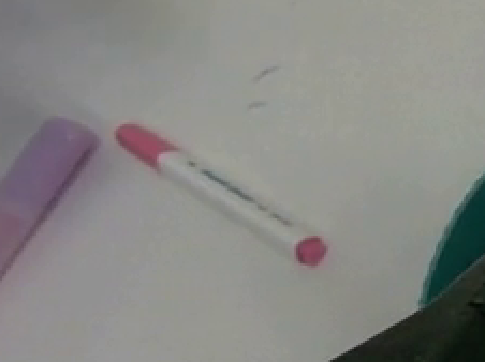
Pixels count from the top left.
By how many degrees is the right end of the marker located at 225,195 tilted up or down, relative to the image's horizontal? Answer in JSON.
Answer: {"direction": "down", "degrees": 32}
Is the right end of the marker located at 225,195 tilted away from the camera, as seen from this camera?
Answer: no
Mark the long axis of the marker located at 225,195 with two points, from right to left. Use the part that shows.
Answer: 324,257 and 118,128
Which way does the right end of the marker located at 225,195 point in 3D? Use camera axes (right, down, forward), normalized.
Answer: [0.66, 0.45, -0.61]
